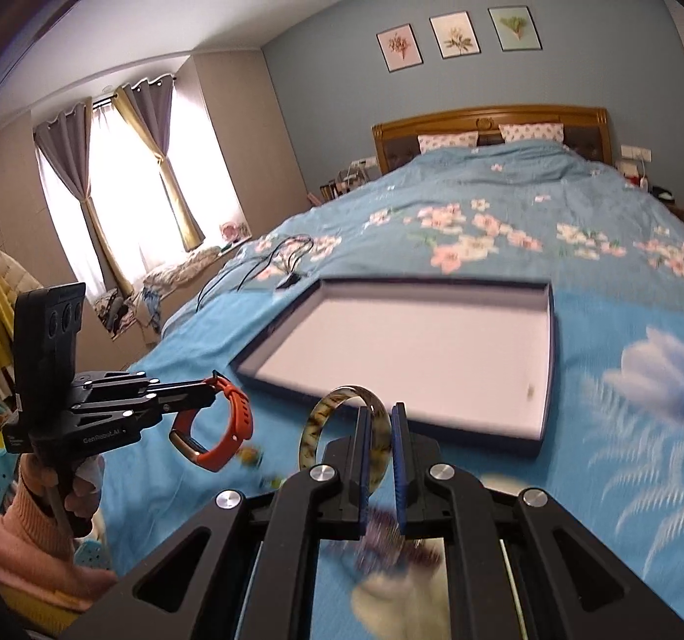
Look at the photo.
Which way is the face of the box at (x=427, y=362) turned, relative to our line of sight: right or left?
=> Left
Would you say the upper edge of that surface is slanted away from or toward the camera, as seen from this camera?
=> Away
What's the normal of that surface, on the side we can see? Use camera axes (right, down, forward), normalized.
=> (-0.31, -0.80, -0.51)
